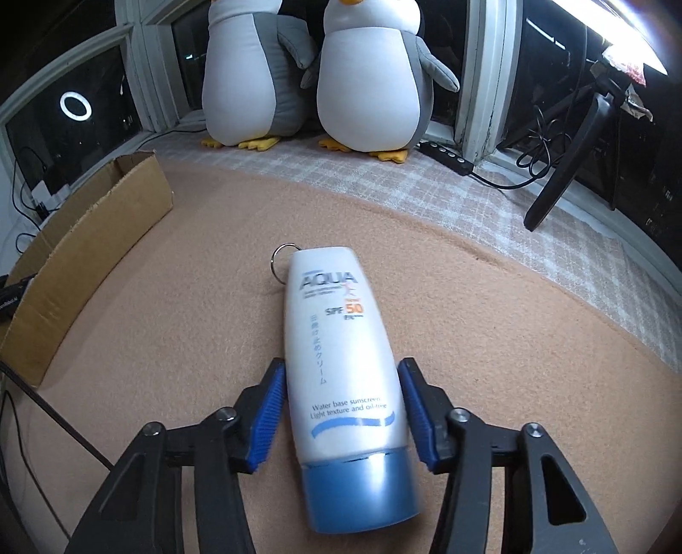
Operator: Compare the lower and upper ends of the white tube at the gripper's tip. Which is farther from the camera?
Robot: upper
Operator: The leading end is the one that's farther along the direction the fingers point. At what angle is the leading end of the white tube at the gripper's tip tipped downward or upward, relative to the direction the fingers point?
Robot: 38° up
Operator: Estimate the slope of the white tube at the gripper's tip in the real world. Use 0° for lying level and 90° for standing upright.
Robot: 2°
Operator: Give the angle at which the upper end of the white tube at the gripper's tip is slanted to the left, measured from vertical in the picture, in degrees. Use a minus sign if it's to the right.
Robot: 6
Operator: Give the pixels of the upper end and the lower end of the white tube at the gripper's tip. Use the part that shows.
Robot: column 330, row 246 and column 360, row 531
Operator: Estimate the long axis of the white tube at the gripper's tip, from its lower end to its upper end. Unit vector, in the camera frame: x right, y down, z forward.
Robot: [-0.09, -0.75, 0.65]
